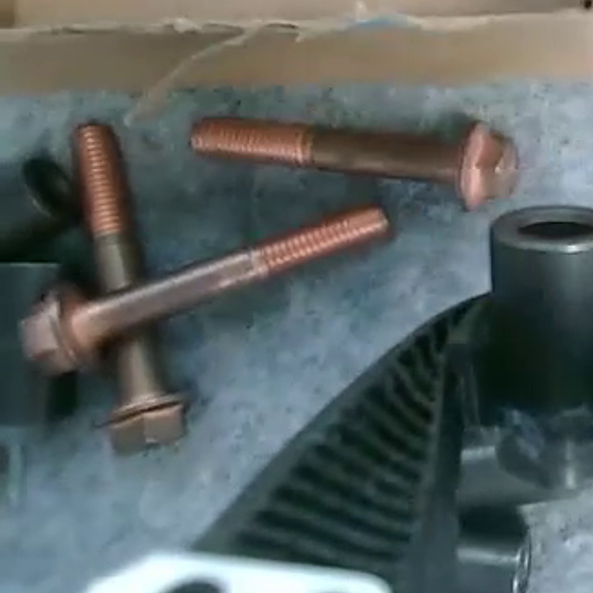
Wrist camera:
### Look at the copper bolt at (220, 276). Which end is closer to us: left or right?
The right end.

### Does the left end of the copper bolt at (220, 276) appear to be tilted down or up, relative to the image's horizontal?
Down.

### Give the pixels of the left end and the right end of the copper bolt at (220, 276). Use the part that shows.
(23, 349) and (386, 215)

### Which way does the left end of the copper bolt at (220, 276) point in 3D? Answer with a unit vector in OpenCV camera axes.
x=-0.91, y=0.34, z=0.21

